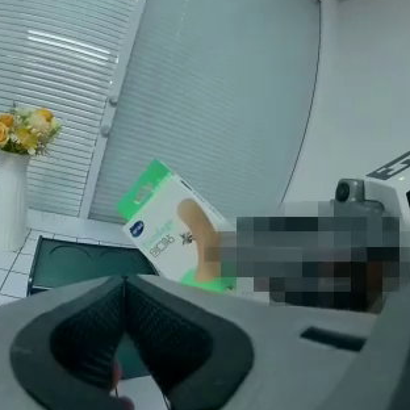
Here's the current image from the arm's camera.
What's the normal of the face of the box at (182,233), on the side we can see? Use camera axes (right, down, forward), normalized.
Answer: (0.03, 0.03, -1.00)
